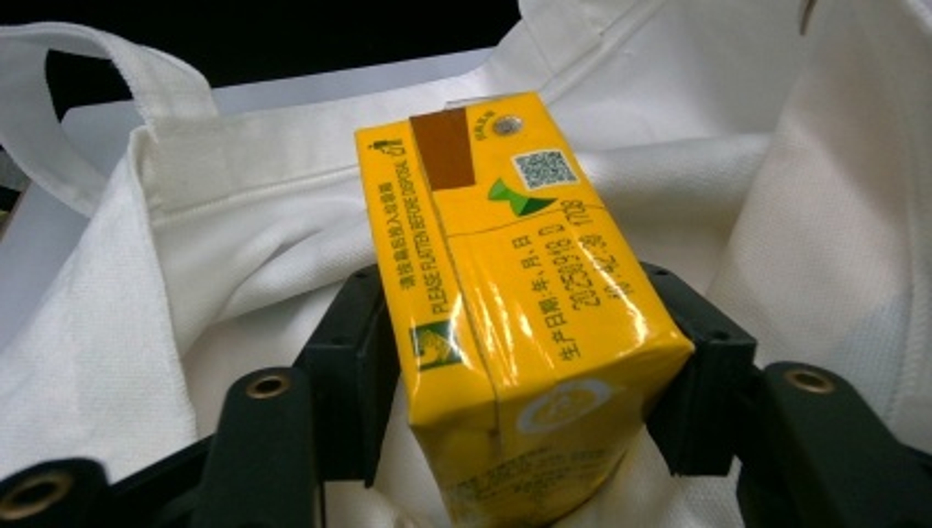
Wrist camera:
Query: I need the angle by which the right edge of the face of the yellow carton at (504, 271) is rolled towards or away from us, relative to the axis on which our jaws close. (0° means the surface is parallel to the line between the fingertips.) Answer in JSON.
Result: {"direction": "towards", "degrees": 2}
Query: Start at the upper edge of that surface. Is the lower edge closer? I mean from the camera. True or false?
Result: True.
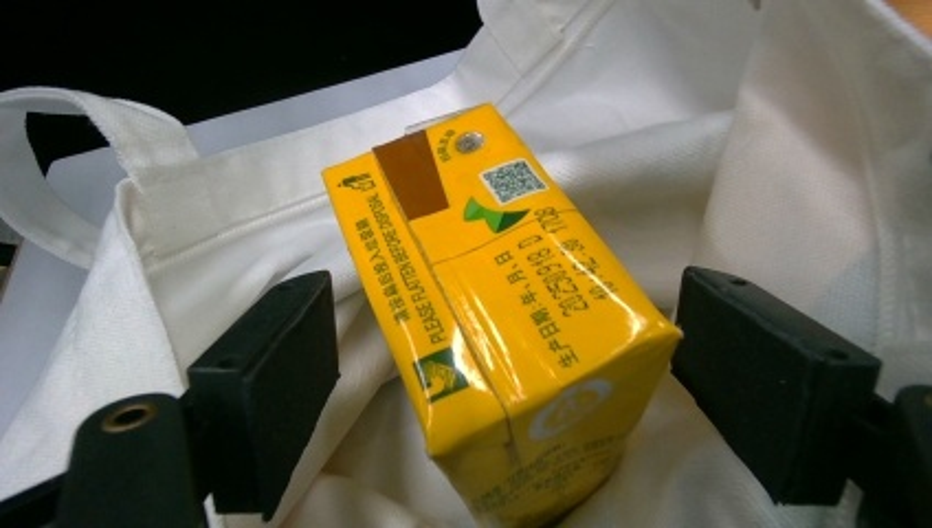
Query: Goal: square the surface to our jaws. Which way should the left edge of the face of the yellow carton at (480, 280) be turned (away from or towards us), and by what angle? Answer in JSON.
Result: {"turn": "towards", "degrees": 8}
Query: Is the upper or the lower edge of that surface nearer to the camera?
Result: The lower edge.
